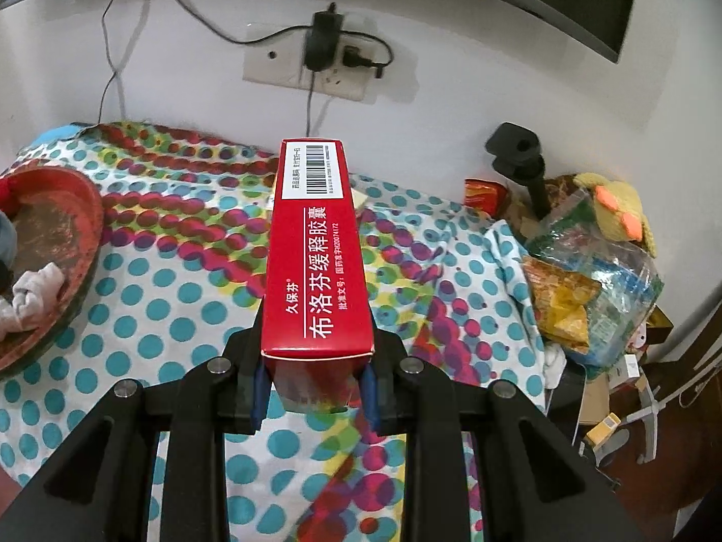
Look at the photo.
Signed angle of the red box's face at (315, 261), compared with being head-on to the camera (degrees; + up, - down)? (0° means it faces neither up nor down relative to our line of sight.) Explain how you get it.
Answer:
Normal (right, down, forward): [0.13, -0.58, -0.81]
Result: 37
